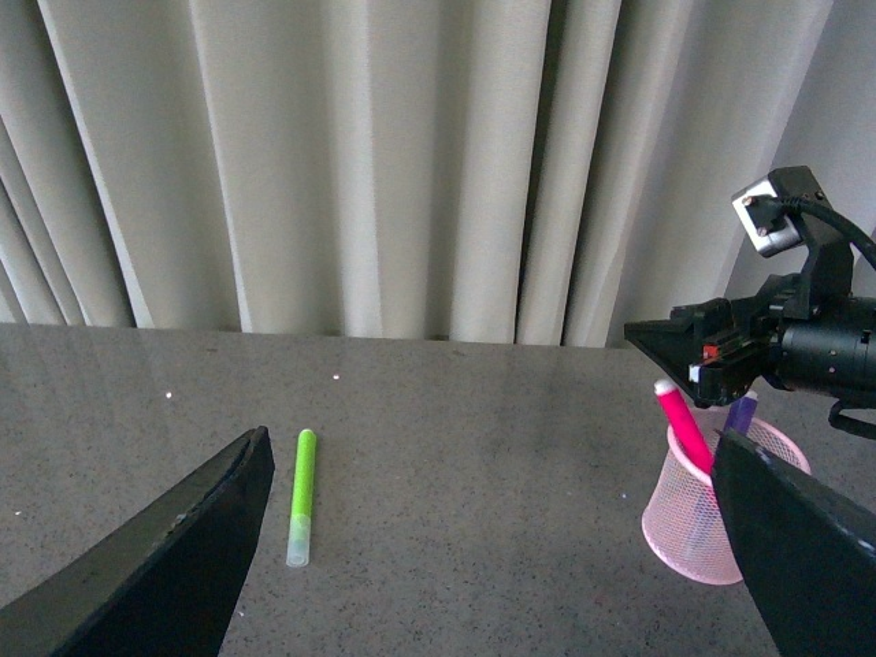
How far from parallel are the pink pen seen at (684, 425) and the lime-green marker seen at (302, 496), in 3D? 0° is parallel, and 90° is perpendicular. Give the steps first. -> Ends: upper (661, 379); lower (708, 474)
Axis, lower to upper (right, down, forward): x=-0.50, y=-0.85, z=-0.17
Other ends: upper (308, 430); lower (295, 566)
Other axis, lower to upper: x=-0.13, y=-0.53, z=0.84
Result: 68°.
